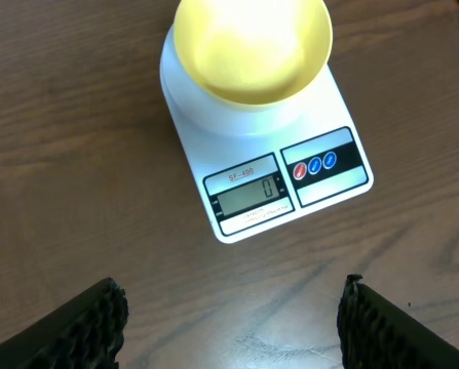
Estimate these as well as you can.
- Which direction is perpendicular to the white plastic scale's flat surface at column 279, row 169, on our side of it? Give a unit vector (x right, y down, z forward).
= [0.03, -0.07, -1.00]
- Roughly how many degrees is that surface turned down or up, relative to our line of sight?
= up by 7°
